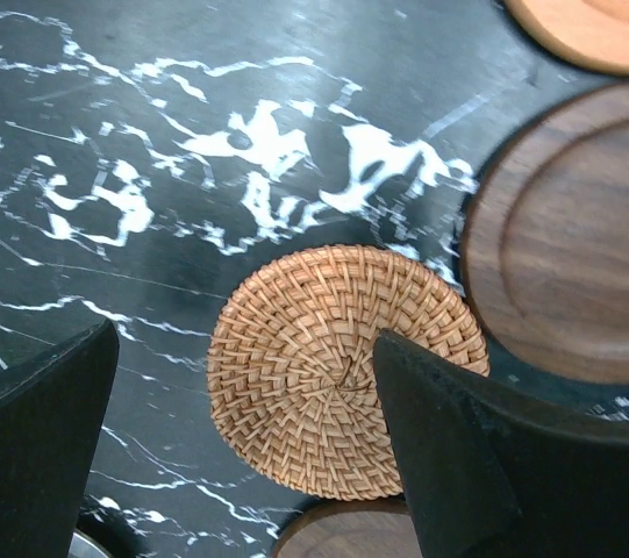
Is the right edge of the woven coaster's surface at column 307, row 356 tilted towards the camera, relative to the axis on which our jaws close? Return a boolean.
True
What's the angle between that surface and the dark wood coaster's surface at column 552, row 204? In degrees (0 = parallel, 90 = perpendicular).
5°
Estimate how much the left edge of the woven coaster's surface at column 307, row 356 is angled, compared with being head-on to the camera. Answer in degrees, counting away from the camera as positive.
5
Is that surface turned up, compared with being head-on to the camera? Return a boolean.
False
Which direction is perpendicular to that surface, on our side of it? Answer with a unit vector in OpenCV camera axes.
[-0.06, 0.25, -0.96]
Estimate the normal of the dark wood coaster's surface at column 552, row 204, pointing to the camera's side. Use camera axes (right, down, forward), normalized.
[0.00, 0.31, -0.95]
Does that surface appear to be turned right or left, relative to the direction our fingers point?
Left
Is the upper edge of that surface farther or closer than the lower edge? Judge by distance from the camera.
Closer
